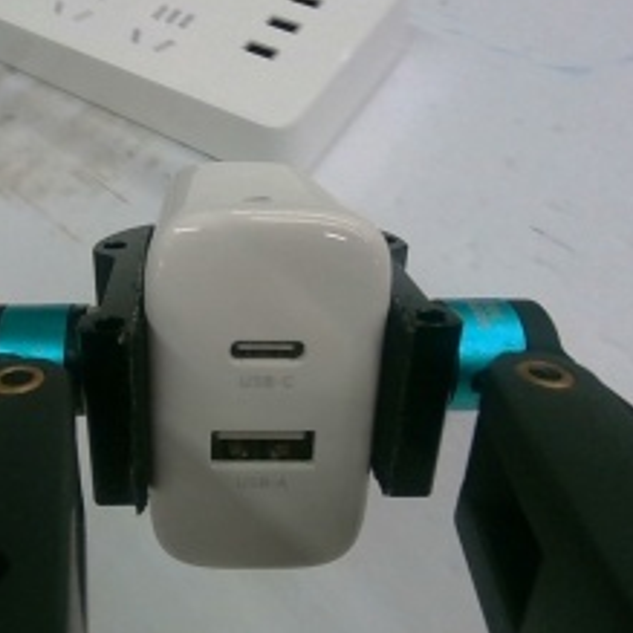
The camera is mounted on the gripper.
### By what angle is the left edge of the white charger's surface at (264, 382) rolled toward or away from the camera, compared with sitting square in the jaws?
2 degrees away from the camera

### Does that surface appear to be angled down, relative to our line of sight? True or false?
true

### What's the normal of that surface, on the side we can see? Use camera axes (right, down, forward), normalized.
[0.15, 0.29, -0.95]

